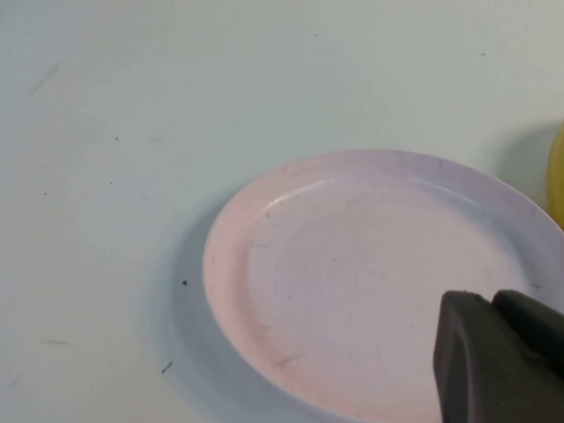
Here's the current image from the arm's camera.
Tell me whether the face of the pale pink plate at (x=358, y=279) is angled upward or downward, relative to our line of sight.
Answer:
upward
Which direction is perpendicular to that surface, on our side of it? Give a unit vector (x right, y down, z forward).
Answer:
[-0.01, -0.74, -0.68]
